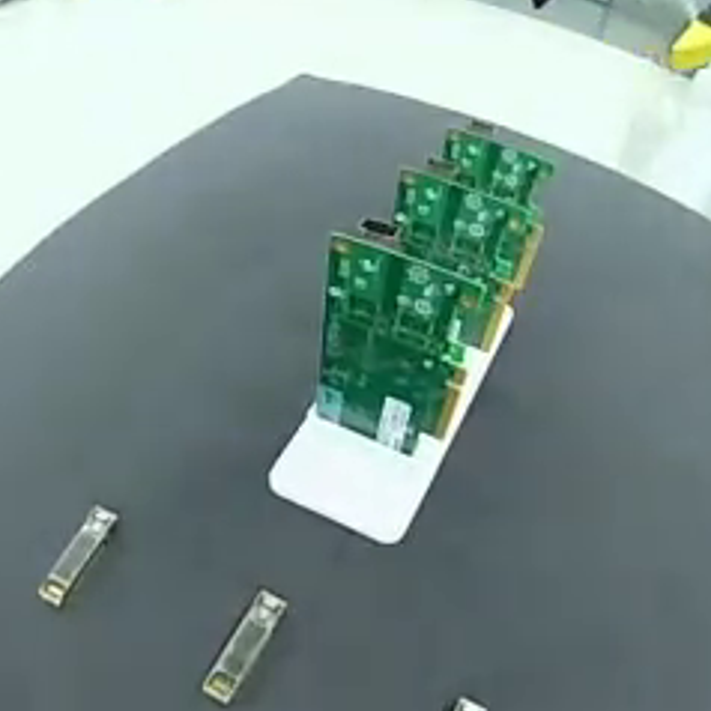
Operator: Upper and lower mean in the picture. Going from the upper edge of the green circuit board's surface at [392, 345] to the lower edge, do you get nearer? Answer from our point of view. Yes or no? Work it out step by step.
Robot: Normal (right, down, forward): (-0.39, 0.59, -0.70)
Result: no
